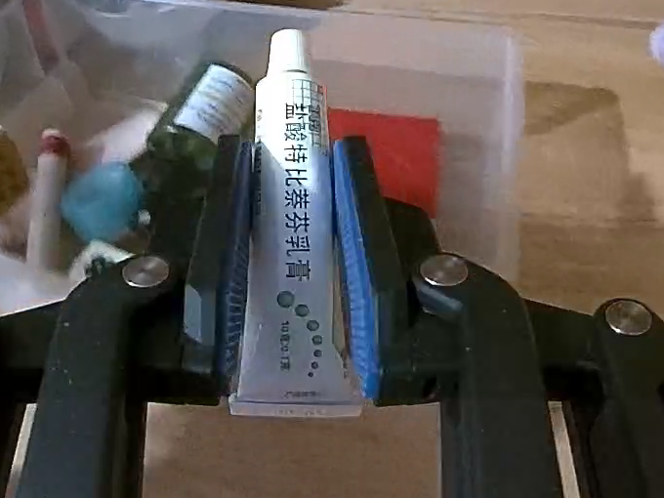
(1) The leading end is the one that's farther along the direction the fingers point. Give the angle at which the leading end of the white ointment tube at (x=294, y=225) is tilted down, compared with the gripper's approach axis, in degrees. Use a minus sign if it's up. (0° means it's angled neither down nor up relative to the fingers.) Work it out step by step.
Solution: Ends: upper (x=292, y=29); lower (x=295, y=418)
Axis, lower to upper (right, down, forward): [-0.04, -0.91, 0.41]
Fingers: [-0.07, -0.61, 0.79]
Result: -28
